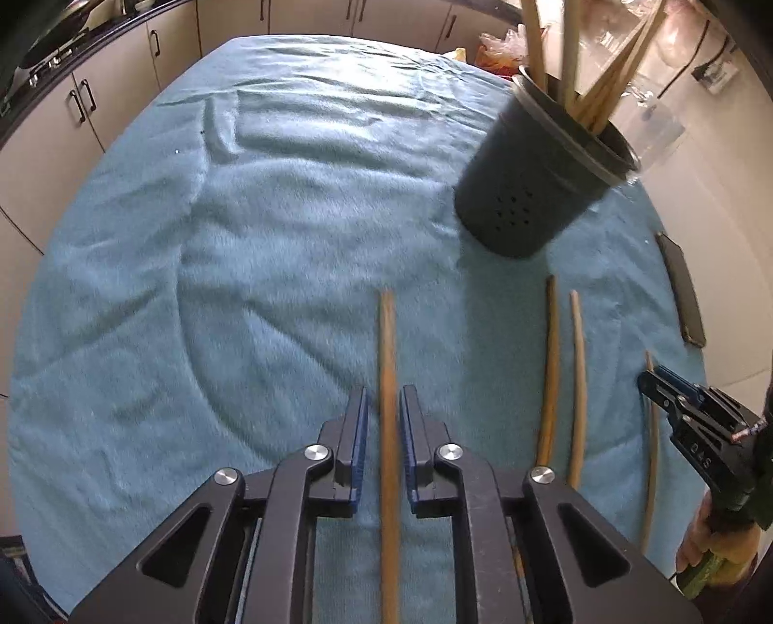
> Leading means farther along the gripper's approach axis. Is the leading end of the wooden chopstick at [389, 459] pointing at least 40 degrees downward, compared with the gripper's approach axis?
No
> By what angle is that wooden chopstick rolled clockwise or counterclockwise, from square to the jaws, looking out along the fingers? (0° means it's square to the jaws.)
Counterclockwise by 1 degree
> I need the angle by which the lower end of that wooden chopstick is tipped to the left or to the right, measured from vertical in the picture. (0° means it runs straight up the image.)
To the right by 1 degree
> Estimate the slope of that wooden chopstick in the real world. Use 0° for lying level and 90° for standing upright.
1 degree
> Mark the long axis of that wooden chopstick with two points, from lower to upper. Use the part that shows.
[390, 623] and [387, 289]
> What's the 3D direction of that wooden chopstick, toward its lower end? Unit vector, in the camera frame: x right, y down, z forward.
(0.01, 0.93, -0.38)
